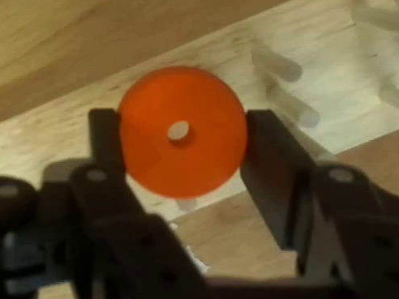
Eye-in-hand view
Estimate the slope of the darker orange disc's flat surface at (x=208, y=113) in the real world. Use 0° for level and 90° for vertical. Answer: 16 deg.
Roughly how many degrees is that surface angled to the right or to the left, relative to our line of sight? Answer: Right by 9 deg.
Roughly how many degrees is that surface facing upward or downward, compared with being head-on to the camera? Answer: 0 deg.
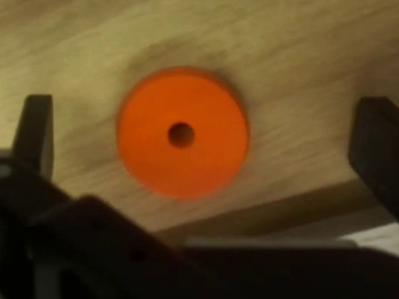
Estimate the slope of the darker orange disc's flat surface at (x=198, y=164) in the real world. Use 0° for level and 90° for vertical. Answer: 1 deg.
